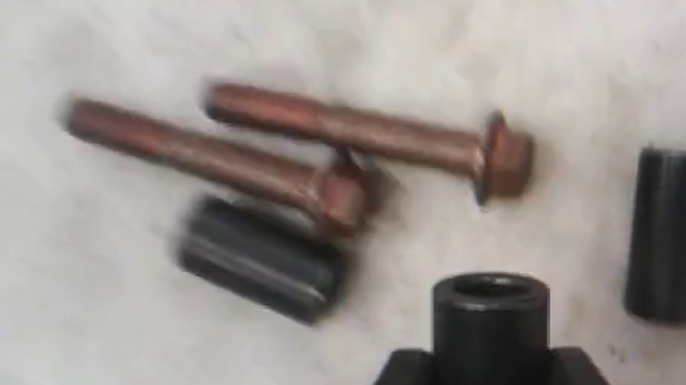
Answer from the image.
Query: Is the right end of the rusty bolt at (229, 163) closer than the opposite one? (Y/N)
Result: Y
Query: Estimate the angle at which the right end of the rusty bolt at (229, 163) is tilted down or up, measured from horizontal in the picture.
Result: 18° down
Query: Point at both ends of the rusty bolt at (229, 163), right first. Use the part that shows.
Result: (368, 208) and (68, 111)
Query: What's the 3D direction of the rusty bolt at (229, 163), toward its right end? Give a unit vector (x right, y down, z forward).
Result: [0.89, 0.29, -0.36]
